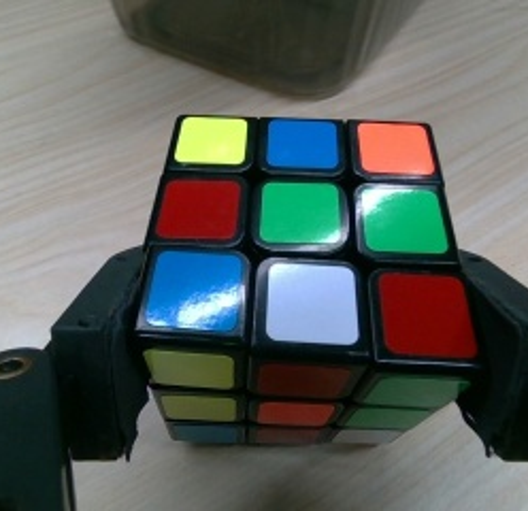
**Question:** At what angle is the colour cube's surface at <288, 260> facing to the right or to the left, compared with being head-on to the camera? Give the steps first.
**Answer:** Normal (right, down, forward): x=0.03, y=-0.55, z=-0.84
Result: 5 degrees right.

